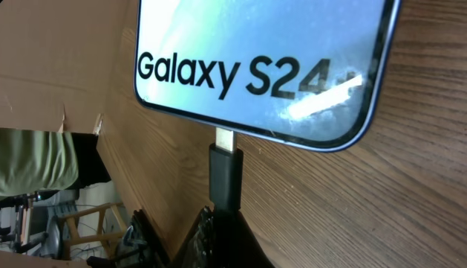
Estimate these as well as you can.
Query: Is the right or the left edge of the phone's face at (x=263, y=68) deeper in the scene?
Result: left
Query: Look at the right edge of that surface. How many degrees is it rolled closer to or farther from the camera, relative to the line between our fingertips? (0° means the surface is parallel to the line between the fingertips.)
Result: 34 deg closer
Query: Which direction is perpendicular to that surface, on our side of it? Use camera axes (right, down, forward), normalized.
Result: [-0.55, 0.07, -0.83]
